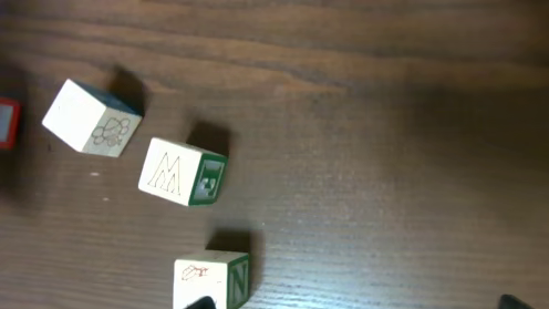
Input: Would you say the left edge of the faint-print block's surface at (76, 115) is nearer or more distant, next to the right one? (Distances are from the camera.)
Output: More distant
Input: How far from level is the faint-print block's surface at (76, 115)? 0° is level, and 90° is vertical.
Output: 1°
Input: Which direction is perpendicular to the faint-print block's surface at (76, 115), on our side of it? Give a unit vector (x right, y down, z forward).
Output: [-0.35, -0.10, -0.93]
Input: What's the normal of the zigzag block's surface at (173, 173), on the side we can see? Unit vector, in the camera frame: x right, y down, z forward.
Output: [-0.34, -0.11, -0.94]
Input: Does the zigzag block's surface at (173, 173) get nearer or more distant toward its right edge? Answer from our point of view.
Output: Nearer
